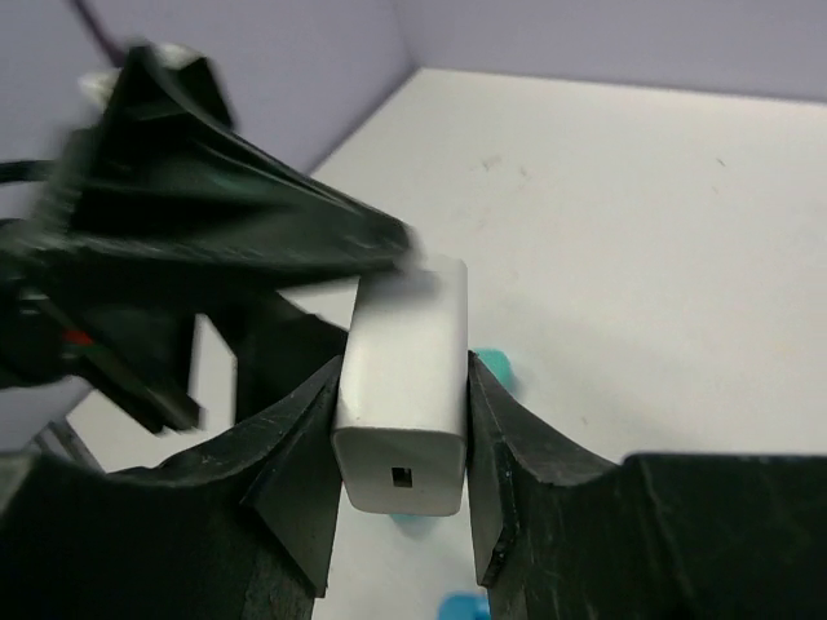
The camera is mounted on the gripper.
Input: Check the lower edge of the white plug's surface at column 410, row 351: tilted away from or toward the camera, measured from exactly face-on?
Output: toward
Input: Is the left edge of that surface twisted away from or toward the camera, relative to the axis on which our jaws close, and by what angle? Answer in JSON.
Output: {"direction": "toward", "degrees": 1}
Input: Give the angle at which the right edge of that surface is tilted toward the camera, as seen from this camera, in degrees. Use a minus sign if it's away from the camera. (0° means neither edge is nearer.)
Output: 1
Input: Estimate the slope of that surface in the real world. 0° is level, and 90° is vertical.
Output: 20°
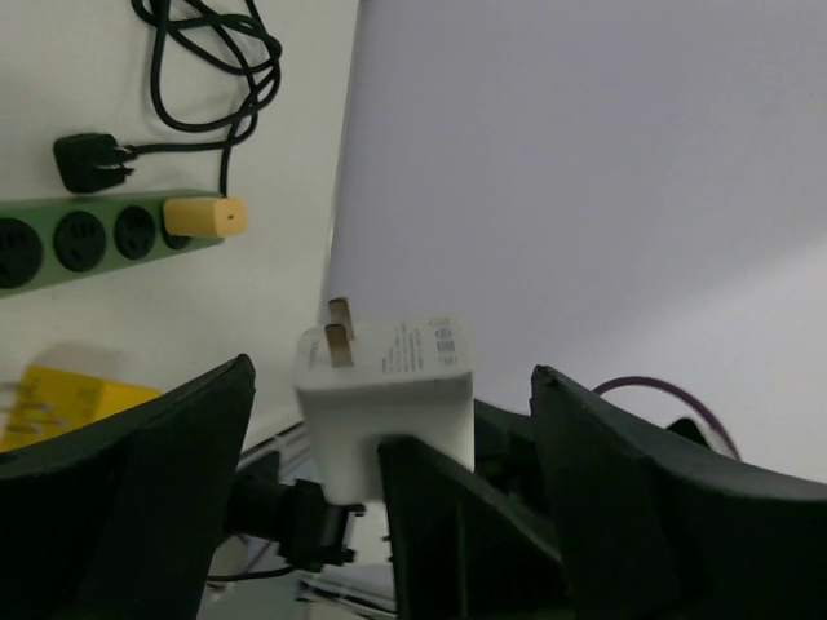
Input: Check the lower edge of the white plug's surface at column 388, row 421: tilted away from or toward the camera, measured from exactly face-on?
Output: away
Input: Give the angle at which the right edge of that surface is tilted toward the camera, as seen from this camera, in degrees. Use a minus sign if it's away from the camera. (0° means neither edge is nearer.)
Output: -4
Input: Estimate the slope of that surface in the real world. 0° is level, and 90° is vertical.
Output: 72°
